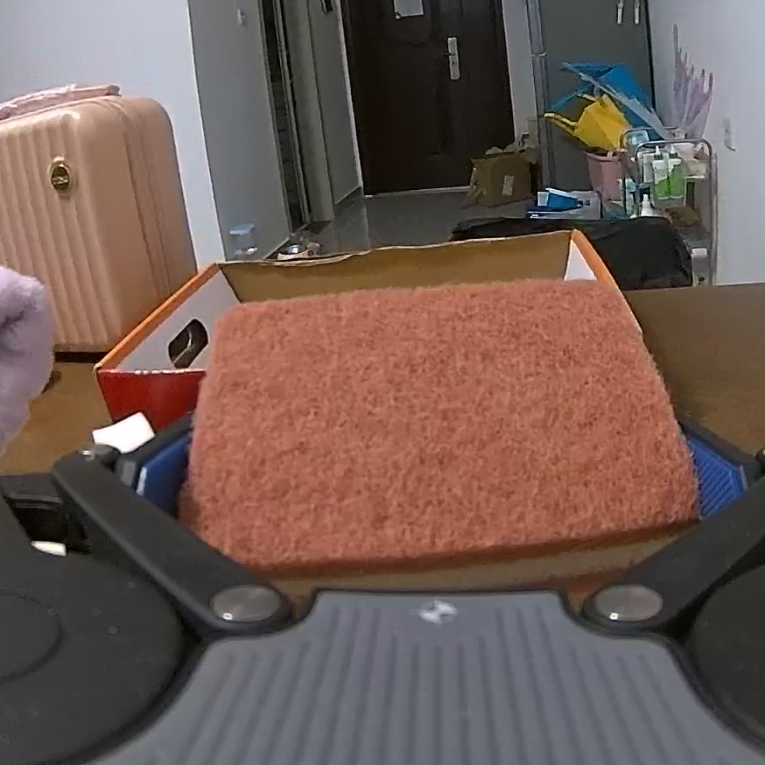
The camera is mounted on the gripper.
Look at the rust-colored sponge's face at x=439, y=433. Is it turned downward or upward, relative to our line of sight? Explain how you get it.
Normal (right, down, forward): x=-0.04, y=-0.64, z=-0.76
Result: Upward
